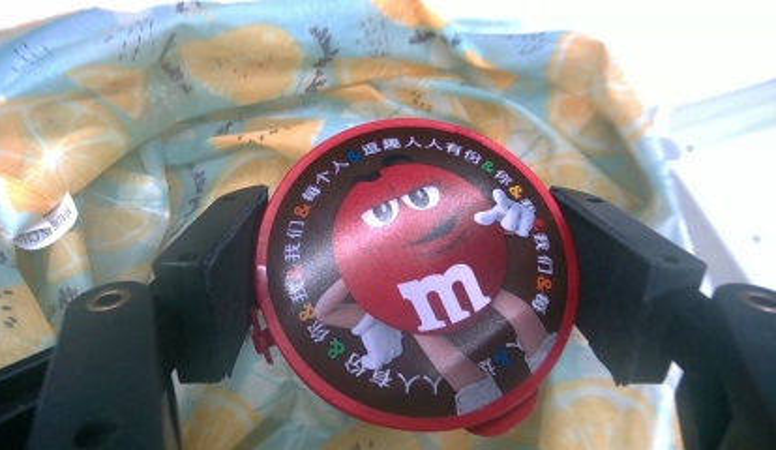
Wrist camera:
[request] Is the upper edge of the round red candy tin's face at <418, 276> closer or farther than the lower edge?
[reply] farther
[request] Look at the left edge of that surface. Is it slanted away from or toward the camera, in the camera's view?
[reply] toward the camera
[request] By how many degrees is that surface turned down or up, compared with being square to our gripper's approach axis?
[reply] up by 42 degrees
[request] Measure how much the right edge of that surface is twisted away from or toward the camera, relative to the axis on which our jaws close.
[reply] away from the camera by 4 degrees
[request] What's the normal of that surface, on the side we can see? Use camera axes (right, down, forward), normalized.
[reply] [0.08, -0.41, -0.91]
